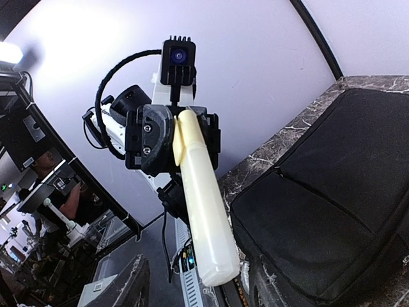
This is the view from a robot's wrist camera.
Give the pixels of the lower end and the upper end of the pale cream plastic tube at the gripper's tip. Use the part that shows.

<224, 283> and <181, 111>

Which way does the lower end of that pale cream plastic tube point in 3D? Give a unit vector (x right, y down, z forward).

x=0.20, y=0.67, z=-0.72

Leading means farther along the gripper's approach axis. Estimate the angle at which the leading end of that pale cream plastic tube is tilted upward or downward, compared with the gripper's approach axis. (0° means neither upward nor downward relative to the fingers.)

Up by 18 deg.

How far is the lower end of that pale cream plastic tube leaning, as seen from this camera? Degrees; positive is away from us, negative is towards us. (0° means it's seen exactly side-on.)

-42

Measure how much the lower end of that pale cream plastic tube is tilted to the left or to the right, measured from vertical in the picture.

Right by 14 deg.

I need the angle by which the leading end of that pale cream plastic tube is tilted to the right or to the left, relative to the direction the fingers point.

Left by 11 deg.

